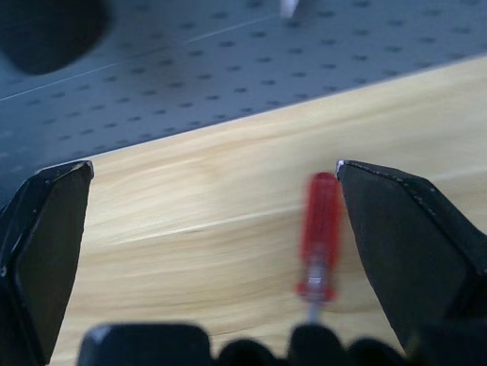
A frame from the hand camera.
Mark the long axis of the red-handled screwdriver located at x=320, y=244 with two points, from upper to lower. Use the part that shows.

x=324, y=172 and x=314, y=322

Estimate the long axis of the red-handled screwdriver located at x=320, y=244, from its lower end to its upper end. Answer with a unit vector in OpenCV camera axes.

(0.16, -0.89, 0.43)

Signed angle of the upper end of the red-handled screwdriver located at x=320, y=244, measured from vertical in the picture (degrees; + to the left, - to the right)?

-4

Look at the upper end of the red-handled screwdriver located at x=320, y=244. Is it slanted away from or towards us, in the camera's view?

Away.

